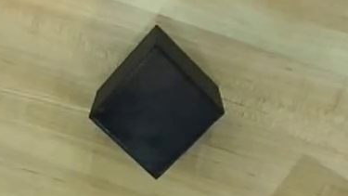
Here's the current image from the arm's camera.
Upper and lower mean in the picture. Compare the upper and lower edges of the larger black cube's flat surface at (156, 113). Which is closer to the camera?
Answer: the upper edge
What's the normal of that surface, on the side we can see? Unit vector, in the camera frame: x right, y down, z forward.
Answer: [0.02, 0.26, -0.96]
